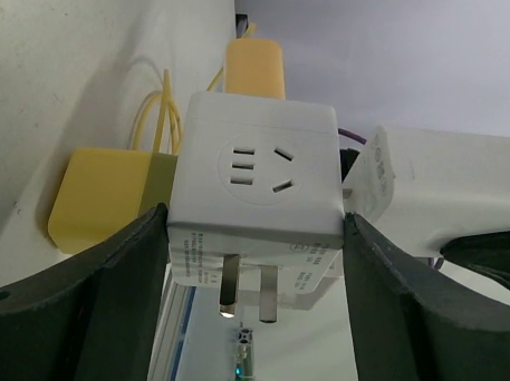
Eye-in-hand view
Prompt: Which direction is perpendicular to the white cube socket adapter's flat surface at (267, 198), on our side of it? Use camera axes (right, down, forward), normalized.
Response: [0.08, -0.51, -0.86]

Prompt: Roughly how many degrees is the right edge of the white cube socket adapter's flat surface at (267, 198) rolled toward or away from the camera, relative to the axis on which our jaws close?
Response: 7 deg away

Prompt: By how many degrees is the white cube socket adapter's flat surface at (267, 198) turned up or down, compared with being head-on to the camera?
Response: 30 deg up

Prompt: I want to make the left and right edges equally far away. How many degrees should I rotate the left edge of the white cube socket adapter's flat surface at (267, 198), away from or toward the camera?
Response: Turn it 7 deg away from the camera

